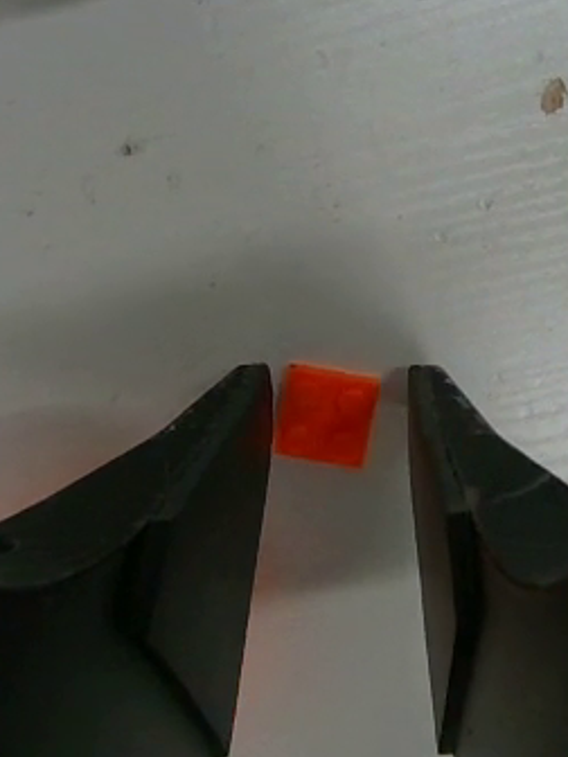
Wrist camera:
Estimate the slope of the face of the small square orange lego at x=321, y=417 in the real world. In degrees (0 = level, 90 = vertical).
2°
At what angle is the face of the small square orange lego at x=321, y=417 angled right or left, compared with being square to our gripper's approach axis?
1° right
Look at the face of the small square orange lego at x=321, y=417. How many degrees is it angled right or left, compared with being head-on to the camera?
4° left
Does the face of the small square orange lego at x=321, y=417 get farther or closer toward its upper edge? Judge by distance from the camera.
closer
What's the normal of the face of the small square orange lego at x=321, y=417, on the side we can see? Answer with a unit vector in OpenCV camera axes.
(-0.10, 0.31, -0.95)
